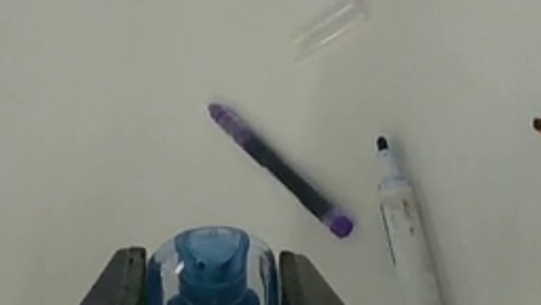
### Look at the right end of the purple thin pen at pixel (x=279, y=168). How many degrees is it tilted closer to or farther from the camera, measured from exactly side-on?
closer by 39°

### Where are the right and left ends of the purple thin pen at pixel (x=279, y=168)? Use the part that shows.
(x=348, y=233) and (x=210, y=104)

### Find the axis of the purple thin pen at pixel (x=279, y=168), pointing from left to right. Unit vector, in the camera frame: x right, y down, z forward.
x=0.57, y=0.52, z=-0.64

